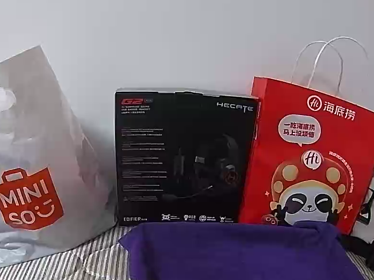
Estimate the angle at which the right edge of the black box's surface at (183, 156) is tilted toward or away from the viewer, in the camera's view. 5° away
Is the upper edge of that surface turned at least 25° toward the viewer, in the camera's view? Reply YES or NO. NO
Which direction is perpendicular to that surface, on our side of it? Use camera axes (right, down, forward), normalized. (0.10, 0.22, -0.97)
